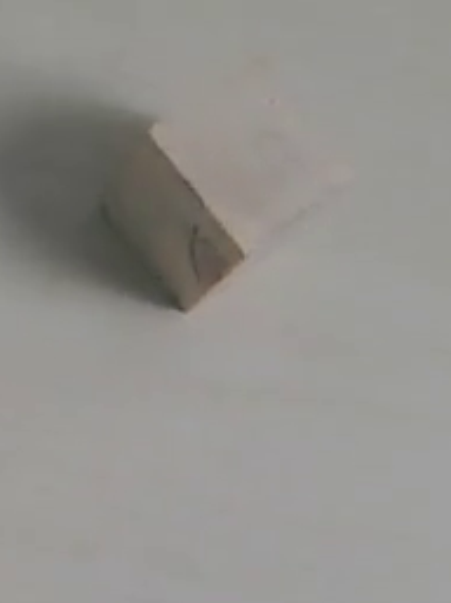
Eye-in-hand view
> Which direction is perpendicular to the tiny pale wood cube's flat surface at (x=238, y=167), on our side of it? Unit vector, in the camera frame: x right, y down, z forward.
[0.36, -0.38, -0.85]
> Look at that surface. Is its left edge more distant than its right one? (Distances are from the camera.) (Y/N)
N
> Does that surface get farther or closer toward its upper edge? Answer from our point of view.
Farther.
